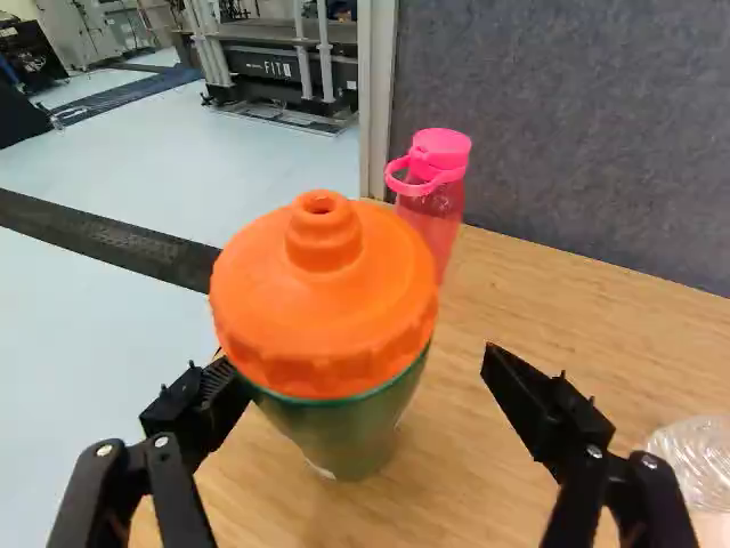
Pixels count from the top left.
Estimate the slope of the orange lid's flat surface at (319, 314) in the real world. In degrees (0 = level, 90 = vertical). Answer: 32°
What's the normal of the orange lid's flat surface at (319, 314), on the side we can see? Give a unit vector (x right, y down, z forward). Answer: x=-0.03, y=-0.20, z=-0.98
